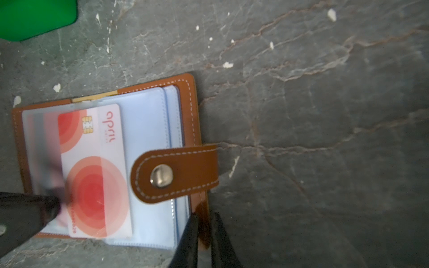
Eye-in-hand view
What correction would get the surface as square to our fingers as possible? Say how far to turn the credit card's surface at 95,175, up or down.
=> turn it down by 25°
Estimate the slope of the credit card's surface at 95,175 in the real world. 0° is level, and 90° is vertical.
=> 1°
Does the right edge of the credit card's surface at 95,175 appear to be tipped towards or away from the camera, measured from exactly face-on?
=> towards
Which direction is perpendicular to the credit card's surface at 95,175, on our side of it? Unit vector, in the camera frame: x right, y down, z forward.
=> (-0.17, 0.03, -0.99)
